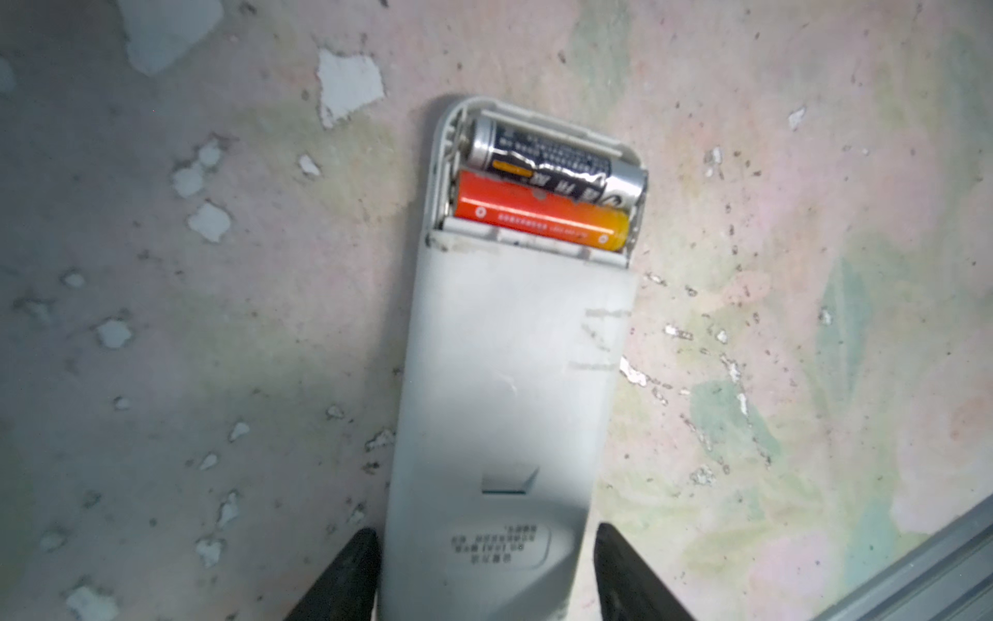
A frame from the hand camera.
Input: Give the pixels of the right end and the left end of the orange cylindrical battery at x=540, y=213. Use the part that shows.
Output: x=627, y=236 and x=456, y=191
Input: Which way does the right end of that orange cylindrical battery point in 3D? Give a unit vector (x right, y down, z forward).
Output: (0.96, 0.17, 0.23)
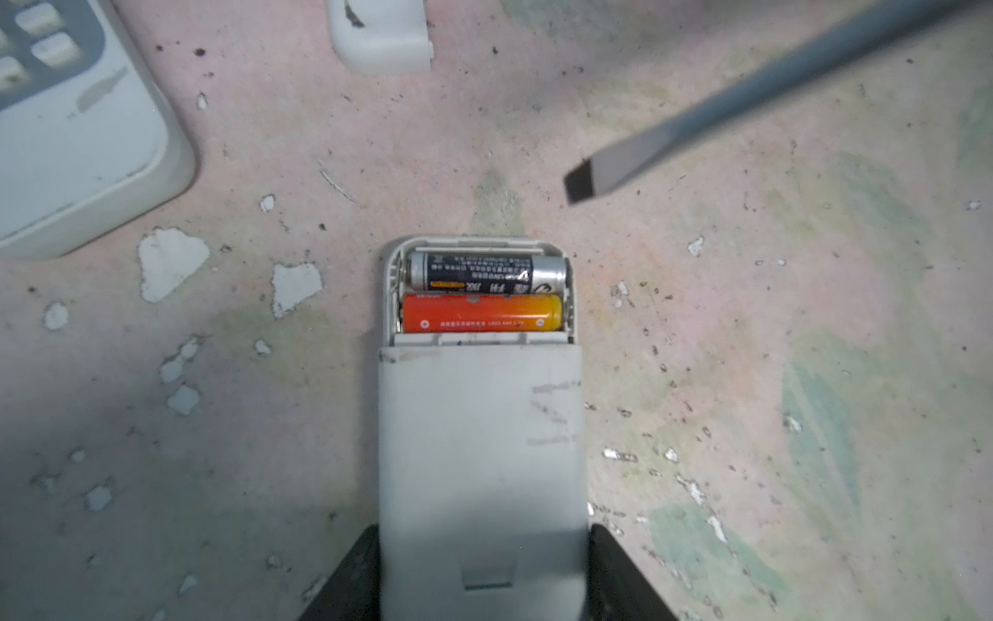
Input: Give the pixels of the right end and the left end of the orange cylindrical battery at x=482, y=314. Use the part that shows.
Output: x=562, y=314 and x=402, y=314
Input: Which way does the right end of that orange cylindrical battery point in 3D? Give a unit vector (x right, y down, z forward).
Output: (0.99, 0.01, 0.15)
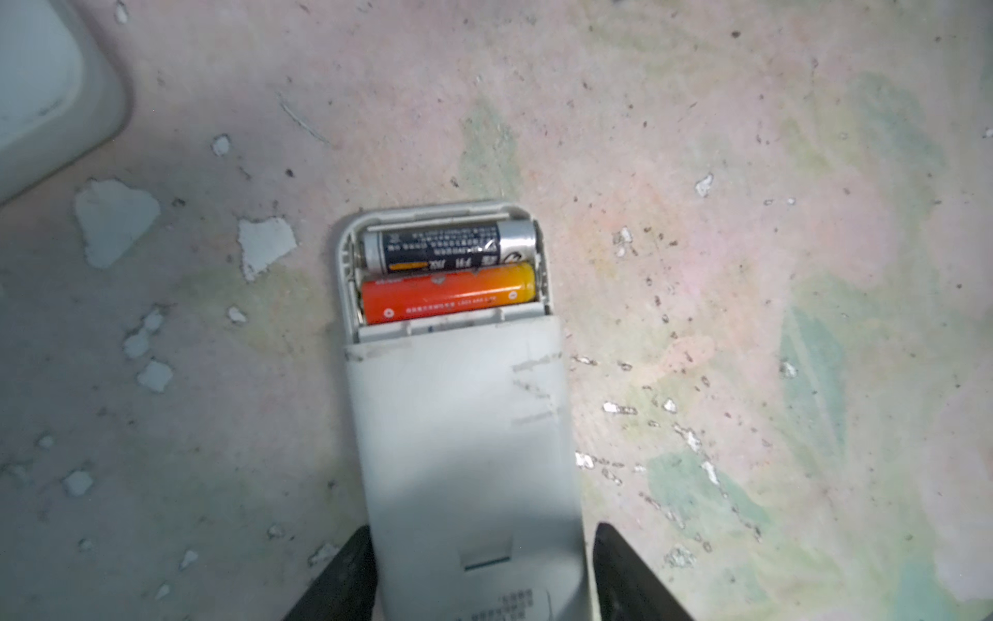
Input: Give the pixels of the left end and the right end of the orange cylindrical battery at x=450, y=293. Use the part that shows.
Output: x=362, y=306 and x=535, y=281
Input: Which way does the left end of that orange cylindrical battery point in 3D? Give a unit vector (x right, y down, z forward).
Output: (-0.98, 0.13, -0.14)
